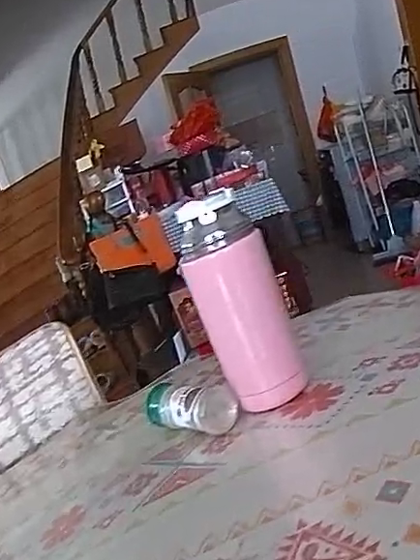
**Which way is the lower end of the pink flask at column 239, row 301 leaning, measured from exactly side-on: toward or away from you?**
away

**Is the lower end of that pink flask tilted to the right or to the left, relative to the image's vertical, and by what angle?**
right by 18°

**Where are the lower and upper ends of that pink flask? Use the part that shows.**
column 276, row 407 and column 207, row 195

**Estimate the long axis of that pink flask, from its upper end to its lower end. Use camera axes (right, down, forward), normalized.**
(0.34, 0.93, 0.11)

